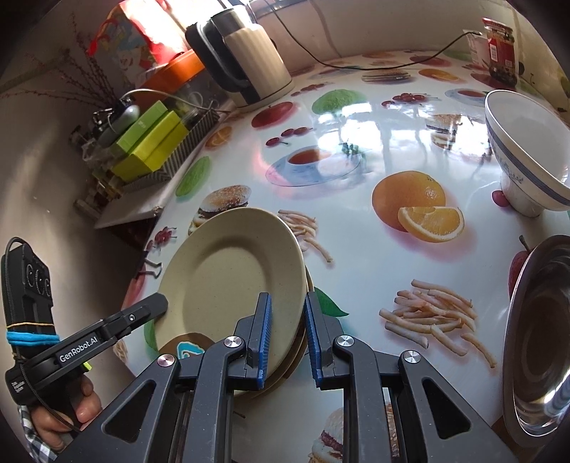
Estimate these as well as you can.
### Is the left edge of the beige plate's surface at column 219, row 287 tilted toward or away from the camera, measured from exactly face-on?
away from the camera

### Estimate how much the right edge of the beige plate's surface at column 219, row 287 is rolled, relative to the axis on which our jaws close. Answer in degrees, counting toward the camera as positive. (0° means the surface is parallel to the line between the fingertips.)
28

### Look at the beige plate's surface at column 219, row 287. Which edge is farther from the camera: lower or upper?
the upper edge

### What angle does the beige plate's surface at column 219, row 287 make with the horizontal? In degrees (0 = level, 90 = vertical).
7 degrees

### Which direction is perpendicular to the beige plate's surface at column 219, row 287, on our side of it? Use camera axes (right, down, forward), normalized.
(-0.47, -0.40, -0.79)

